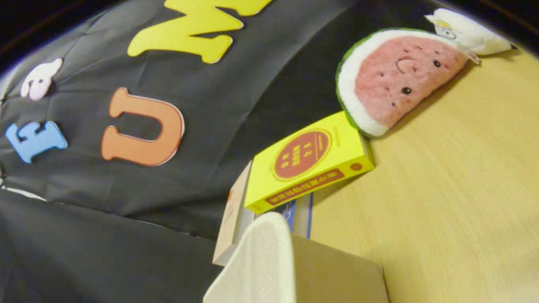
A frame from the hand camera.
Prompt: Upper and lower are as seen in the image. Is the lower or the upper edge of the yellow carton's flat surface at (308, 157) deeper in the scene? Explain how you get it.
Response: Normal (right, down, forward): [-0.69, -0.55, -0.46]
Result: the upper edge

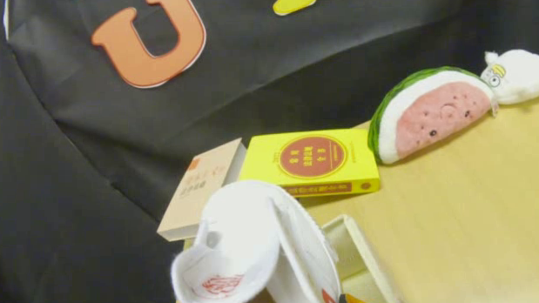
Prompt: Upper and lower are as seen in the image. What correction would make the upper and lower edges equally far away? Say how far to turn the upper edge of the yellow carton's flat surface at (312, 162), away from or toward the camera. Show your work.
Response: Normal (right, down, forward): [-0.20, -0.72, -0.67]
Result: turn it 44° toward the camera

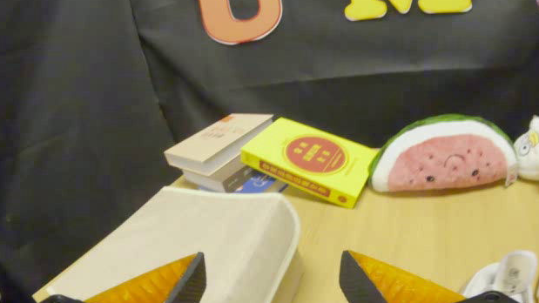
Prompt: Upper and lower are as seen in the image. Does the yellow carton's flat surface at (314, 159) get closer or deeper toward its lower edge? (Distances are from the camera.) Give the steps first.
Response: Normal (right, down, forward): [-0.03, -0.73, -0.69]
Result: closer

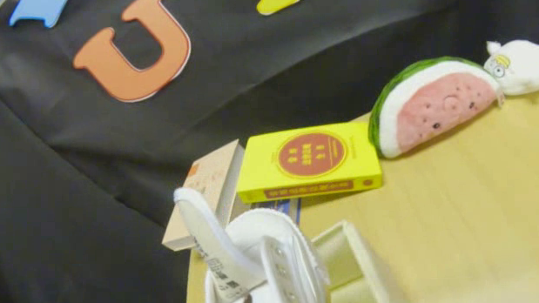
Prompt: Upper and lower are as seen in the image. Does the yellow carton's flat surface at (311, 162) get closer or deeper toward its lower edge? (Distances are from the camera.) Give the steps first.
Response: Normal (right, down, forward): [-0.27, -0.68, -0.68]
Result: closer

